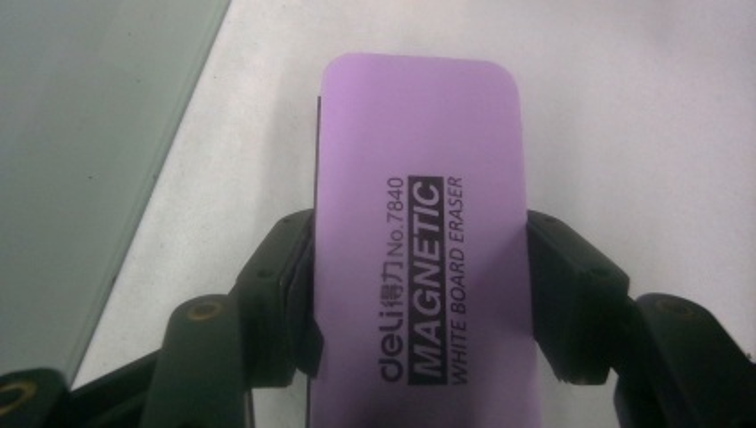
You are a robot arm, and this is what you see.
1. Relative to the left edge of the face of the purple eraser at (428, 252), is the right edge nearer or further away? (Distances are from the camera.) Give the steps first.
Normal (right, down, forward): (0.11, -0.18, -0.98)
Result: further away
